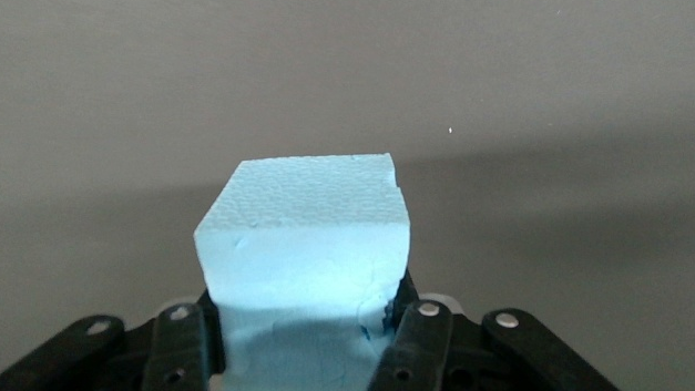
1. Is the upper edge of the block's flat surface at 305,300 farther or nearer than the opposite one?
nearer
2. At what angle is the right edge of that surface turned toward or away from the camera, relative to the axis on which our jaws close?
0 deg
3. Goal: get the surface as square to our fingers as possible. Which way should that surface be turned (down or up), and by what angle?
turn it 7 deg up
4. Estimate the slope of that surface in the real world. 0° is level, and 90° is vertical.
3 deg
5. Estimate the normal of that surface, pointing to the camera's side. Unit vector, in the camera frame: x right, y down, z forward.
(0.01, 0.36, -0.93)
